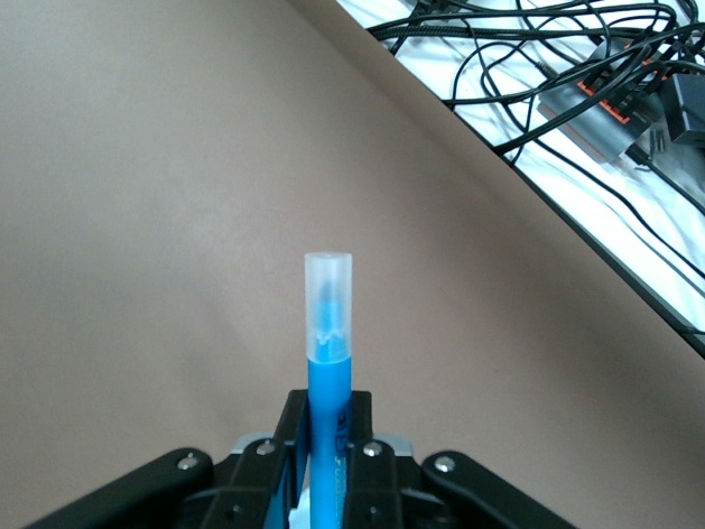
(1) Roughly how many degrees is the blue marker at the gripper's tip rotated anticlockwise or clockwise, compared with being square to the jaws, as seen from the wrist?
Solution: 1° clockwise
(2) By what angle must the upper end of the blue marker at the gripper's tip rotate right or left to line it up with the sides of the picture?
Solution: 0°
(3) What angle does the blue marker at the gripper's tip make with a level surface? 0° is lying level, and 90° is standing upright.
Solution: 23°
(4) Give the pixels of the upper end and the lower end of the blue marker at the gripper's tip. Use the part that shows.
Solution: (330, 252) and (328, 528)
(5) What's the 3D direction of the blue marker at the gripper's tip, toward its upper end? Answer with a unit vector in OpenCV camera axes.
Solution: (0.01, -1.00, -0.06)
